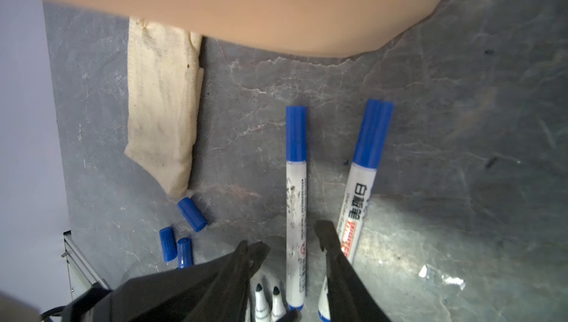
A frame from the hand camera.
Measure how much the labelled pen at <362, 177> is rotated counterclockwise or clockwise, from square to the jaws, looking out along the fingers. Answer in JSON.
{"direction": "clockwise", "degrees": 11}
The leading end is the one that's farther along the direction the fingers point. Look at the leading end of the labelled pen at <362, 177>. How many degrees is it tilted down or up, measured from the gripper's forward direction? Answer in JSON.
{"direction": "up", "degrees": 74}
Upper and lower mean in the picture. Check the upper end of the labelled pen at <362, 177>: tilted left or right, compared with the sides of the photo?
right
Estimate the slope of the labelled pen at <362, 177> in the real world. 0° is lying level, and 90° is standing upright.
3 degrees
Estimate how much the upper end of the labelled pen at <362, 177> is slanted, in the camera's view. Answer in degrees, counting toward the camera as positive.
18
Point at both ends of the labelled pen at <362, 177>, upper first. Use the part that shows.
<381, 100> and <341, 259>
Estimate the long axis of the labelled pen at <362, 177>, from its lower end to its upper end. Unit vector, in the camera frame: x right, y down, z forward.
x=0.18, y=-0.94, z=-0.29
